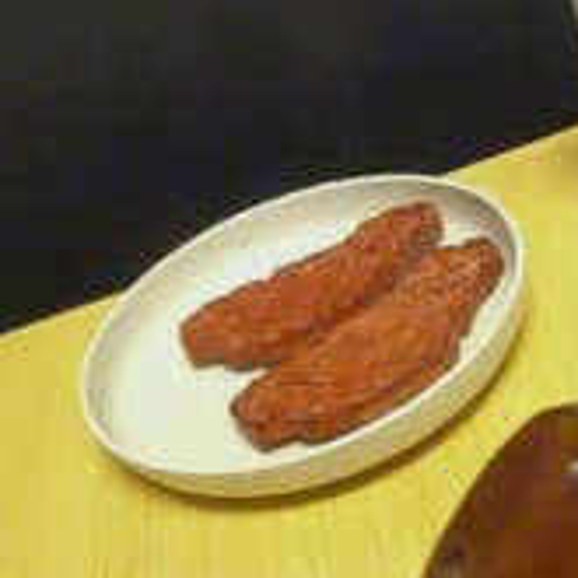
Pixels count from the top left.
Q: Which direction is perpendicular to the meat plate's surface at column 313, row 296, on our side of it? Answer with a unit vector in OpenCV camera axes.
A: x=-0.44, y=-0.73, z=-0.52
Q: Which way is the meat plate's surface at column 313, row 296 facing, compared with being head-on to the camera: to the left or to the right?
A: Left.
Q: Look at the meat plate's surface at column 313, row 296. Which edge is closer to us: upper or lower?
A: Lower.
